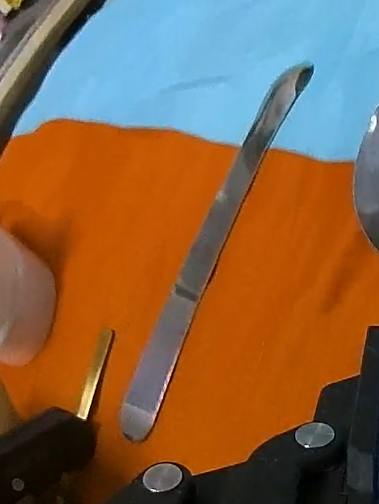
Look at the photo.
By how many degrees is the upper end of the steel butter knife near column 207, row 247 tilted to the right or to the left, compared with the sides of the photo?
Right by 24 degrees
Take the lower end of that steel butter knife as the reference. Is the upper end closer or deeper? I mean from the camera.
Deeper
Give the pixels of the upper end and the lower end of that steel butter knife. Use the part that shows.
column 302, row 60 and column 131, row 440
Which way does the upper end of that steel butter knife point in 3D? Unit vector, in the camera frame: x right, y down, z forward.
x=0.43, y=-0.89, z=0.14
